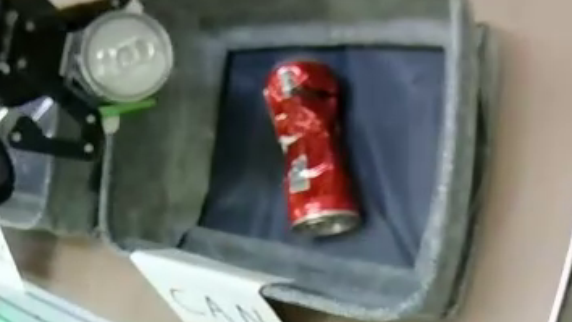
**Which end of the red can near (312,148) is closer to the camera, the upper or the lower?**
lower

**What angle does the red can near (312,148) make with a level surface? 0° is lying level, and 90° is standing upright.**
0°

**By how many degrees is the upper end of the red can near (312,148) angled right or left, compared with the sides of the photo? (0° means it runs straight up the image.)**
11° left

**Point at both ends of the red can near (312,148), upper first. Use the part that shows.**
(292,60) and (328,235)

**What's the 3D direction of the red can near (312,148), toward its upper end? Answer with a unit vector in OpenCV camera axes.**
x=-0.16, y=-0.92, z=0.37

